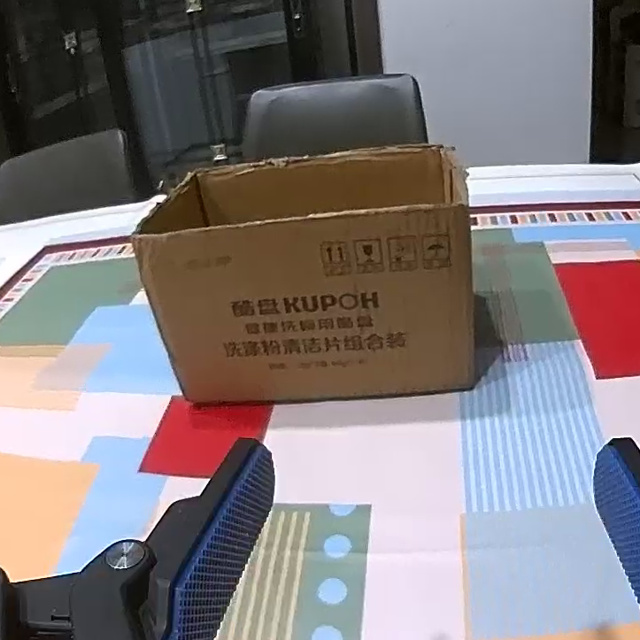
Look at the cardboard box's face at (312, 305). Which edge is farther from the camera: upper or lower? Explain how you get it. Normal (right, down, forward): x=-0.13, y=0.56, z=-0.82
Result: the lower edge
